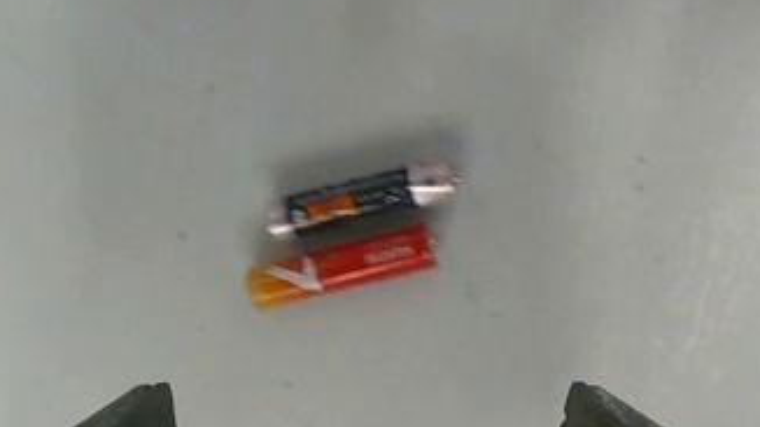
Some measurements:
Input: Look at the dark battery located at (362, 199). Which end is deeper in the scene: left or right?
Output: Left.
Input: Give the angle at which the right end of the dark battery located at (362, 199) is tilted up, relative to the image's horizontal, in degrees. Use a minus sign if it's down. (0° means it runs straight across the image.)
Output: 13
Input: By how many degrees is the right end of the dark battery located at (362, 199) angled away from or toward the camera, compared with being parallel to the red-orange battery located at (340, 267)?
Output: Away by 2°.
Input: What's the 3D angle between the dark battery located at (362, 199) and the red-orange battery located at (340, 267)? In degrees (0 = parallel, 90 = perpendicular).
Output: 3°.
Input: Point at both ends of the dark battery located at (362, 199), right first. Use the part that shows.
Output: (457, 176) and (267, 221)
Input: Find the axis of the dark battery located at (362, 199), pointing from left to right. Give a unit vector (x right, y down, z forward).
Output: x=0.97, y=-0.22, z=-0.12
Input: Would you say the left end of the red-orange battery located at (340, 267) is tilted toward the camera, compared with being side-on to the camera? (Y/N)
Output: N
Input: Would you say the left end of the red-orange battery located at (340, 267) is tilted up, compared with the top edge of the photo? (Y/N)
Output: N
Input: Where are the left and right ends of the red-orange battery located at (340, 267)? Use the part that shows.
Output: (249, 291) and (432, 243)
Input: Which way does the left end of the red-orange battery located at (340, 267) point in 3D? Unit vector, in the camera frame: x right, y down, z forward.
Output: x=-0.95, y=0.26, z=0.17
